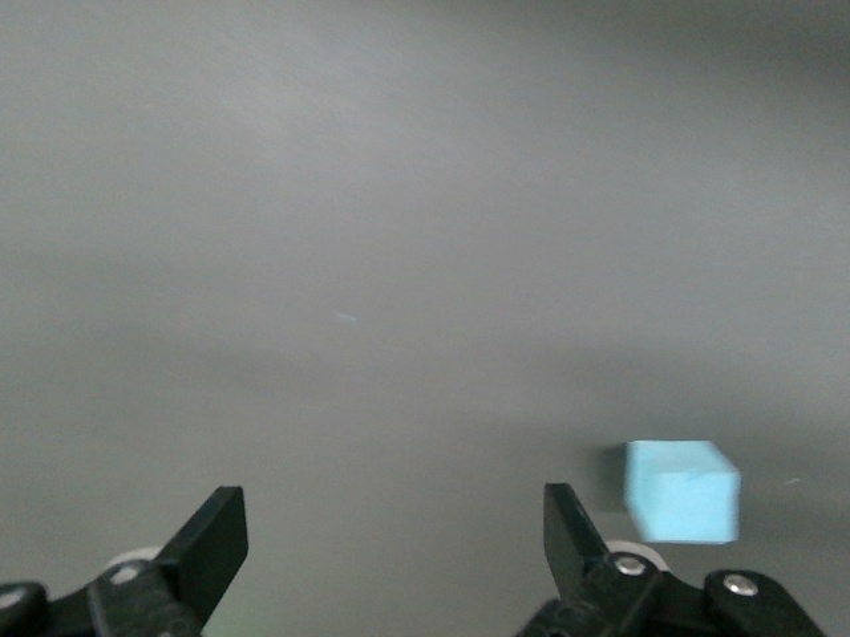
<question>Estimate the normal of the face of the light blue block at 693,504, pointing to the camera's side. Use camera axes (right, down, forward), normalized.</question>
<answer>(-0.18, 0.04, -0.98)</answer>
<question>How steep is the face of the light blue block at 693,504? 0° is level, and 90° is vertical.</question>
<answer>10 degrees.</answer>
